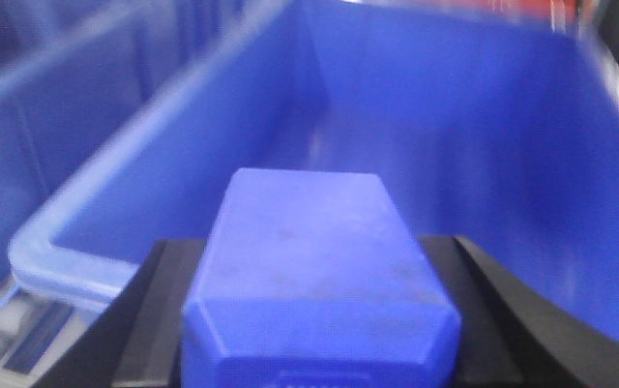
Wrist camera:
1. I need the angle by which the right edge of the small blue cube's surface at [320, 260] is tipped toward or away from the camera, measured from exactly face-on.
Away by 6°.
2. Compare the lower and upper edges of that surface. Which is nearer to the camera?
Lower.
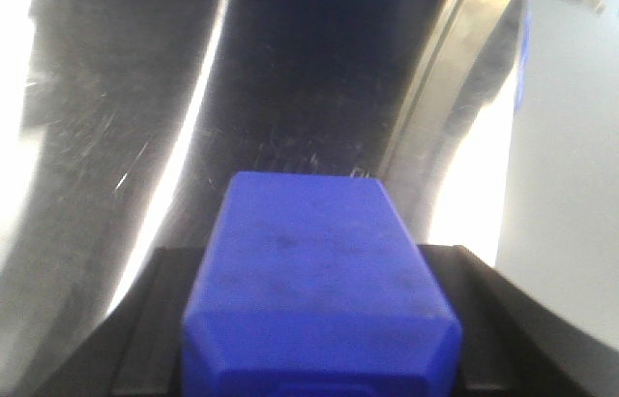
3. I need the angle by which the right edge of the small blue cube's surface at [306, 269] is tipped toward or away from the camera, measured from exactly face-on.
Away by 4°.
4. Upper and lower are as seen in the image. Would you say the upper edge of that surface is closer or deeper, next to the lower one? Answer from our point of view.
Deeper.
